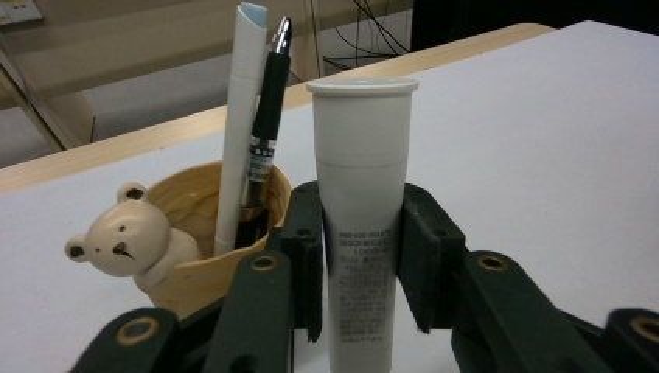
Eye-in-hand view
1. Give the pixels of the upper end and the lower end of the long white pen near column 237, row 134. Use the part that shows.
column 254, row 4 and column 223, row 254
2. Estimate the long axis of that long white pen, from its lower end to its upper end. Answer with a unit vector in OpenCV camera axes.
[0.21, -0.93, -0.31]
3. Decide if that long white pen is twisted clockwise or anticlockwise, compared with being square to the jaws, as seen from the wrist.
clockwise
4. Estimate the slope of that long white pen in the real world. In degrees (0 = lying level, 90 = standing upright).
61 degrees
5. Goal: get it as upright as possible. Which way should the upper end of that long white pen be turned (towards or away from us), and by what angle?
turn it 16 degrees towards us
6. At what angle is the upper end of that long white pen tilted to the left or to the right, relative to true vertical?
25 degrees to the right
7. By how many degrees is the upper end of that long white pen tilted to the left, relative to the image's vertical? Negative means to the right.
-7
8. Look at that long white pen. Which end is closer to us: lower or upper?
the upper end
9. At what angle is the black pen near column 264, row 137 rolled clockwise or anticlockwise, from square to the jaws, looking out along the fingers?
13 degrees clockwise
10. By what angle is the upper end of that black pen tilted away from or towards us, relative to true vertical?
19 degrees away from us
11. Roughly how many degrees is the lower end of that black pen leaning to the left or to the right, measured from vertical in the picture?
10 degrees to the left
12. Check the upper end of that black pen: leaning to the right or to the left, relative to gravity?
to the right
